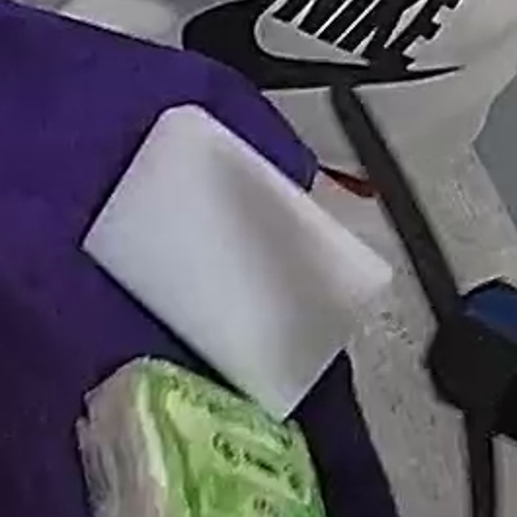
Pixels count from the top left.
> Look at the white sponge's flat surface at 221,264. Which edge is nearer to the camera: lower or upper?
upper
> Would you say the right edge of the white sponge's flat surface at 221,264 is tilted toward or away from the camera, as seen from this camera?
toward
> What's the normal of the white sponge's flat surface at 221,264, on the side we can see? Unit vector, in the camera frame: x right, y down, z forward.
x=-0.21, y=0.15, z=-0.97
